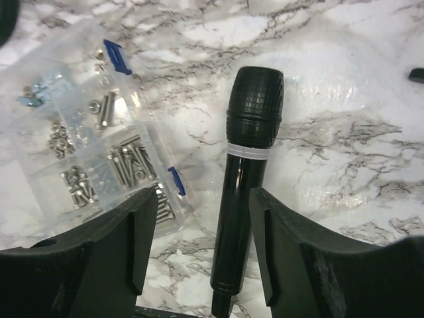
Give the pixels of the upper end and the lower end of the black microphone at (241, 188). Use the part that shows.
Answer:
(262, 67) and (217, 317)
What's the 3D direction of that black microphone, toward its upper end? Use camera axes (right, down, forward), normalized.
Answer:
(0.14, -0.96, -0.26)
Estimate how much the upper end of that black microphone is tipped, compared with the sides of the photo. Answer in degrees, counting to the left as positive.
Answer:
-10
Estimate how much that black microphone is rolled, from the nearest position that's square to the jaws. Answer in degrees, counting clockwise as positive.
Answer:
10
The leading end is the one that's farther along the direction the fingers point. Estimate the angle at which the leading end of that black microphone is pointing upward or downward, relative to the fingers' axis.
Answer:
upward by 55°
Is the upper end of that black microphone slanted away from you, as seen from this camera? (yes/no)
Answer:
no
